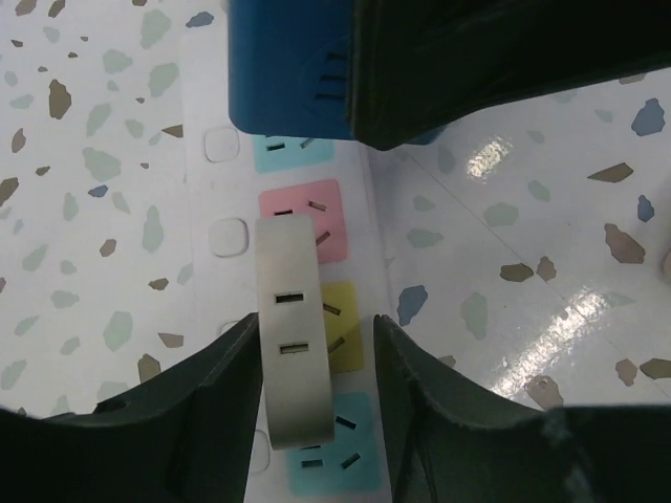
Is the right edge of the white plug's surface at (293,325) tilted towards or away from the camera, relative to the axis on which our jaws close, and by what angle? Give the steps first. Normal (right, down, forward): (0.11, -0.37, -0.92)
Line between the fingertips: (1.00, 0.00, 0.00)
Result: 6 deg away from the camera
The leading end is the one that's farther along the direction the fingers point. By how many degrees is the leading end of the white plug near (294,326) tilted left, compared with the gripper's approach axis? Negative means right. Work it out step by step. Ends: upper (287,215); lower (302,447)
Axis, lower to upper (right, down, forward): (-0.10, -0.93, 0.35)
Fingers: (0.00, -0.74, 0.67)
Result: 6
